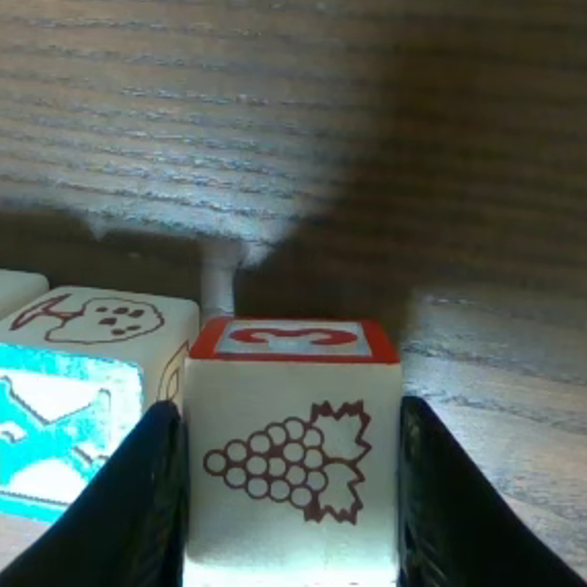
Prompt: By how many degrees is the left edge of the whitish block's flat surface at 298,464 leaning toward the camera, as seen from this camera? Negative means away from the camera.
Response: -2

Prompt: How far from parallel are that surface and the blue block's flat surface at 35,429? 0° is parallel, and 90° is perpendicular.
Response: 11°

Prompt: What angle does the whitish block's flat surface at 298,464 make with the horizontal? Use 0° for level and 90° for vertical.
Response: 12°

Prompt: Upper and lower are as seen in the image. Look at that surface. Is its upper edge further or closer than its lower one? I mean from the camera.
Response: closer

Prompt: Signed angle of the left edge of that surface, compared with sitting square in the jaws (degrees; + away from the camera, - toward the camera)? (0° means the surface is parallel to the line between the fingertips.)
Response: 3

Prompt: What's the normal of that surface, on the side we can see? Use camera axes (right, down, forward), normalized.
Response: [-0.04, 0.12, -0.99]

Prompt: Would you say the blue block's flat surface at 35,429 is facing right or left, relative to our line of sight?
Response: left

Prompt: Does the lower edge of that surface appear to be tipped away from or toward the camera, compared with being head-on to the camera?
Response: away from the camera

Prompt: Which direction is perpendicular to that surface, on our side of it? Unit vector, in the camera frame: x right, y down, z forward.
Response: [-0.13, 0.28, -0.95]

